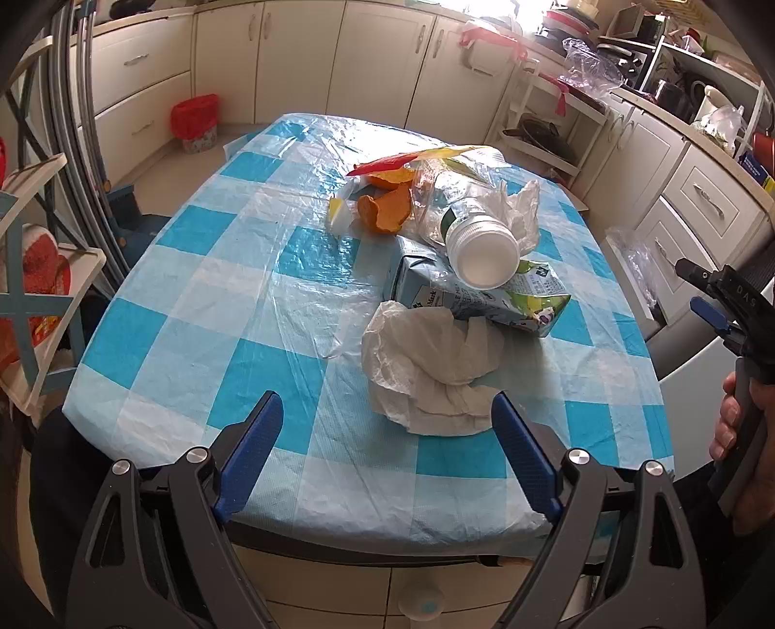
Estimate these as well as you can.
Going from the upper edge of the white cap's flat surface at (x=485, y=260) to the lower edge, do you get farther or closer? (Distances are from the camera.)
Farther.
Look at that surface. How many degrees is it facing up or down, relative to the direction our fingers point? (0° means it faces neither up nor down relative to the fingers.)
19 deg down.
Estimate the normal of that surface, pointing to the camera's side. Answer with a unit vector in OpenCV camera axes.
(-0.02, 0.56, -0.83)
